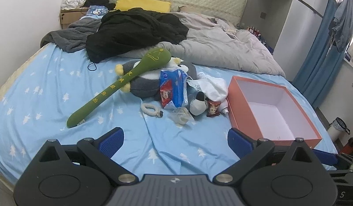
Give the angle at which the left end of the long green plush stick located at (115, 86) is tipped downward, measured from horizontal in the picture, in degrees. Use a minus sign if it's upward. 37
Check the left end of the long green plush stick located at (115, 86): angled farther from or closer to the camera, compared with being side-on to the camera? closer
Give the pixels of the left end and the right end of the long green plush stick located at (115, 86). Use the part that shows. (66, 126) and (167, 49)
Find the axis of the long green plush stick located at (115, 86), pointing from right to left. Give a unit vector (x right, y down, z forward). x=-0.66, y=0.62, z=-0.42
